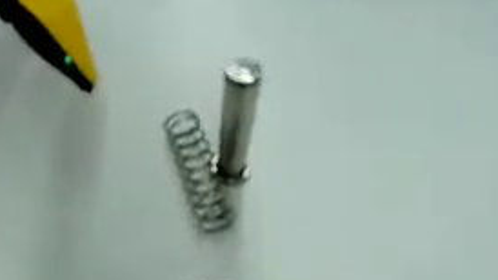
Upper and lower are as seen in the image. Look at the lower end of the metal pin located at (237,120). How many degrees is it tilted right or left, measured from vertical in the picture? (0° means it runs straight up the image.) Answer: 7° left
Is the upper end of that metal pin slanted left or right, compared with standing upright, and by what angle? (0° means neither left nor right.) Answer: 1° left
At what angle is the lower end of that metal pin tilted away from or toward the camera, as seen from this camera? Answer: 51° away
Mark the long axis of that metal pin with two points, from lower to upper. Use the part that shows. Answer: (229,183) and (244,58)
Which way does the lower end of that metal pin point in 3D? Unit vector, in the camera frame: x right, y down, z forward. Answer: (-0.11, 0.61, 0.79)
